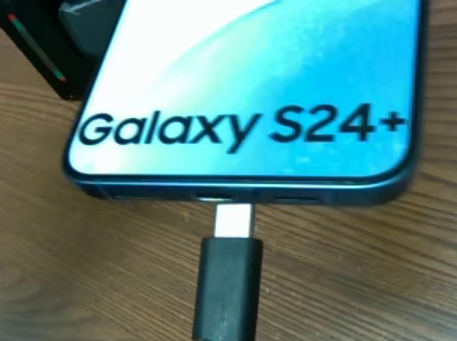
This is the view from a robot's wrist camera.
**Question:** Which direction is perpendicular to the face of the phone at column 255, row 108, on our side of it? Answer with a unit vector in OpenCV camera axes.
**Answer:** (-0.28, -0.55, -0.79)

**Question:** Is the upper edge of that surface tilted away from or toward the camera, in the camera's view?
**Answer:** away from the camera

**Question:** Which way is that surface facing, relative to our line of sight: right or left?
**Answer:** left

